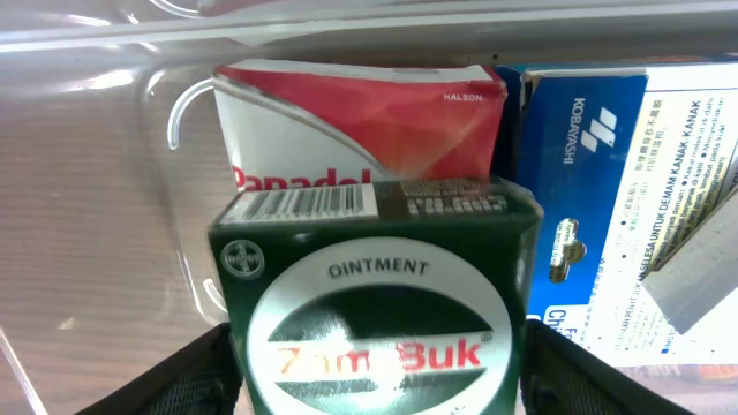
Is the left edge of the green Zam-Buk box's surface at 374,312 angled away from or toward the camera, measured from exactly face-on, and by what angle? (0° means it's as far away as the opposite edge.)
2 degrees toward
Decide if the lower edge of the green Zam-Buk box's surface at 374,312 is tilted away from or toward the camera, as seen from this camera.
away
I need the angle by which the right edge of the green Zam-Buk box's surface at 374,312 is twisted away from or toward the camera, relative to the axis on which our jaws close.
1 degree away
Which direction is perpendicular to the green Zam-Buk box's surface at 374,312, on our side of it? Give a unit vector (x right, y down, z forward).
(0.01, 0.29, -0.96)
